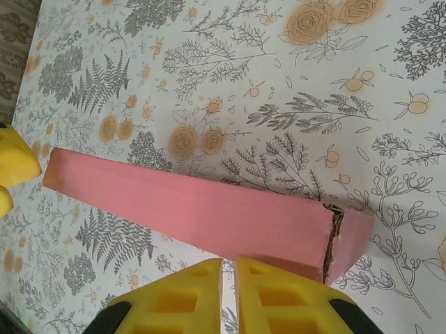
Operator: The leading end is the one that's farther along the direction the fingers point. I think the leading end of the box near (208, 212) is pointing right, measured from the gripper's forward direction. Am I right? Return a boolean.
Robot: False
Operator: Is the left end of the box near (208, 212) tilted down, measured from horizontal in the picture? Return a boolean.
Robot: False
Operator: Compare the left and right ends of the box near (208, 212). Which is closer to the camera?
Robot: The right end.
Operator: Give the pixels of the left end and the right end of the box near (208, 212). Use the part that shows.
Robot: (46, 165) and (367, 257)
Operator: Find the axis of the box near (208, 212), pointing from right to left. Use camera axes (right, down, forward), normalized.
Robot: (-0.81, -0.13, 0.57)
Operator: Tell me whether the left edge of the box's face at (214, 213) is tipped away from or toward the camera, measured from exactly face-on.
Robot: Away from the camera.
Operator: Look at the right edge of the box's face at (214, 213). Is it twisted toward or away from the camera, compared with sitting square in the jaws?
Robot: Toward the camera.
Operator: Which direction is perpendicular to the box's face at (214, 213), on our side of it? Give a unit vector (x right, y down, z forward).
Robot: (-0.55, -0.17, -0.82)
